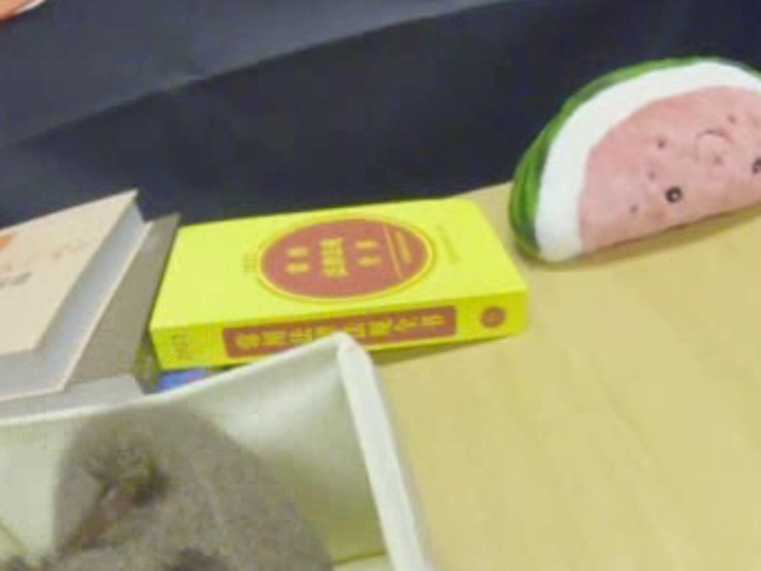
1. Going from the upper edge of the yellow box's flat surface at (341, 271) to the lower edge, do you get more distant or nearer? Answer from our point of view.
Nearer
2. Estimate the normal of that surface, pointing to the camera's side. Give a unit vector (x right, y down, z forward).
x=-0.04, y=-0.85, z=-0.53
